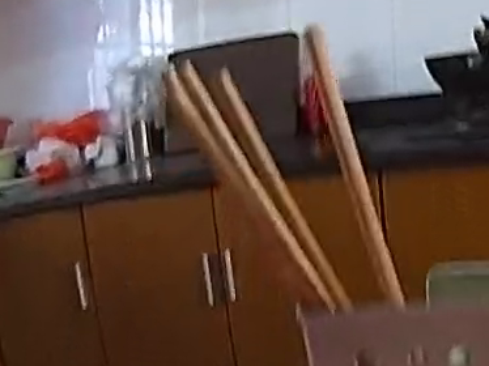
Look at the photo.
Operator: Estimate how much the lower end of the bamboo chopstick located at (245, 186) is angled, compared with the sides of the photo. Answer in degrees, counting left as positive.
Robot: -33
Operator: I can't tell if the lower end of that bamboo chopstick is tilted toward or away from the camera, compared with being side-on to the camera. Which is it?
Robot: Away from the camera.
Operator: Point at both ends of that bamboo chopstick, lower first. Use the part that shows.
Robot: (325, 304) and (170, 67)
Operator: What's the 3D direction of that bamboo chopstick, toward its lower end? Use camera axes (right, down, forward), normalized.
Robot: (0.55, 0.80, 0.26)
